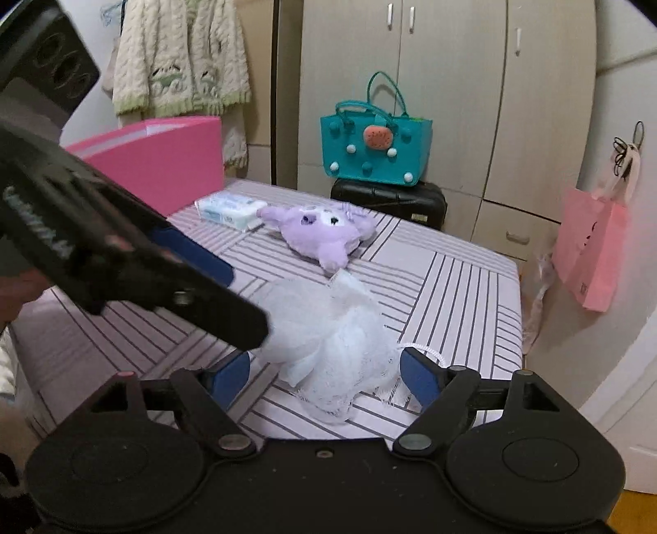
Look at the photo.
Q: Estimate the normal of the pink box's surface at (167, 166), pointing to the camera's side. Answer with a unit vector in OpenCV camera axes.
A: (0.90, 0.30, -0.32)
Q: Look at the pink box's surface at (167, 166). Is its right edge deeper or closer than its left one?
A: Deeper.
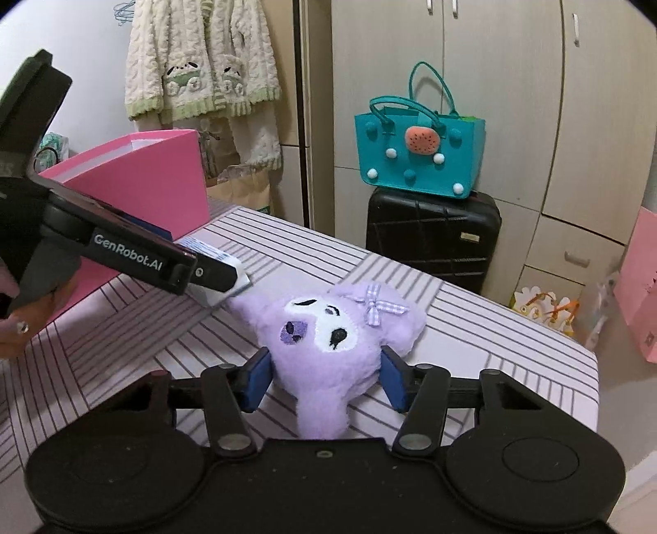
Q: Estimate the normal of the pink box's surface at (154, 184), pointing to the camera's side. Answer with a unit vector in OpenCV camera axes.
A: (0.83, 0.32, -0.44)
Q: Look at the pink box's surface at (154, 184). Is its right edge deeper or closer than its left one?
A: Deeper.
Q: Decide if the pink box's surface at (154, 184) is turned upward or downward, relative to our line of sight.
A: Down.
